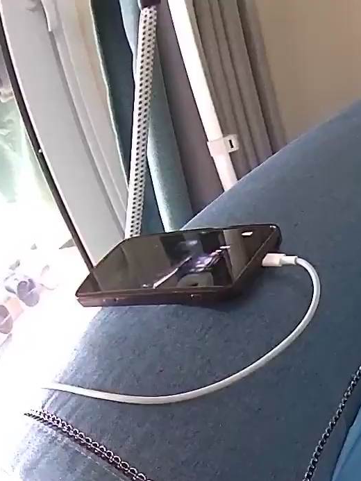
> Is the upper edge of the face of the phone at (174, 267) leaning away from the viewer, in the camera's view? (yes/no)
Yes
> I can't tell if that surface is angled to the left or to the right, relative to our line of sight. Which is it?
To the left
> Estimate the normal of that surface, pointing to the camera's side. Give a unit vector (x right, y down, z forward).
[-0.38, -0.82, -0.42]
